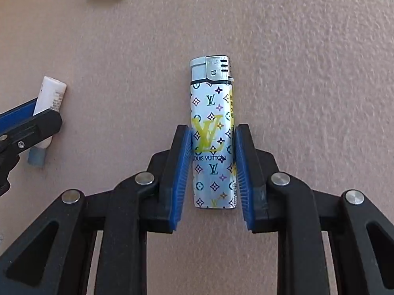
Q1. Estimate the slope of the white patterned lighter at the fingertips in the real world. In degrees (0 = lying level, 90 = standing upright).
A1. 0°

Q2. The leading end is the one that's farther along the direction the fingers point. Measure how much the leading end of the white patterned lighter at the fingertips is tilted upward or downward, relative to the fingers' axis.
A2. up by 56°

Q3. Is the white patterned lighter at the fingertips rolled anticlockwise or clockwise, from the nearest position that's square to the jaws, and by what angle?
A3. anticlockwise by 3°

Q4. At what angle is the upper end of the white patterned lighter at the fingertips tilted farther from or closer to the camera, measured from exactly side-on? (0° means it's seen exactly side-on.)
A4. farther by 5°

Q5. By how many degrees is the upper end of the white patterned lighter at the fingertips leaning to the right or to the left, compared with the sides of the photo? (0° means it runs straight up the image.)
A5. left by 3°

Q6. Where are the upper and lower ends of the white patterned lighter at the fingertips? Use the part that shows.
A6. (209, 55) and (216, 209)

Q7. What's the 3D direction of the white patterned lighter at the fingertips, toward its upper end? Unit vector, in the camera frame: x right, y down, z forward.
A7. x=-0.03, y=-1.00, z=0.02

